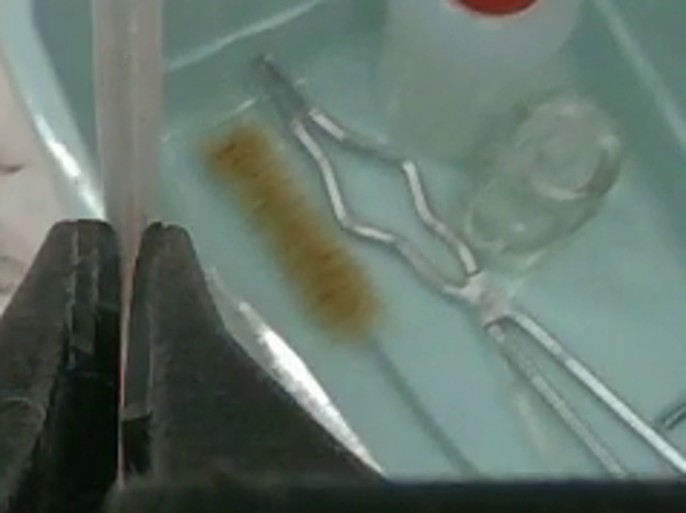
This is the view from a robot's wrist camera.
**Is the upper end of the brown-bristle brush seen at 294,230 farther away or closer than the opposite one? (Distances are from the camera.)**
farther away

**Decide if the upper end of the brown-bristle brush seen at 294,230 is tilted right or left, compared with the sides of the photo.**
left

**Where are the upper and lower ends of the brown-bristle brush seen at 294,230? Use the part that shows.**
224,129 and 366,334

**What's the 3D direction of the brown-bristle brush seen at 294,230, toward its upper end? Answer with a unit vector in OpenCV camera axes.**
x=-0.57, y=-0.81, z=0.11

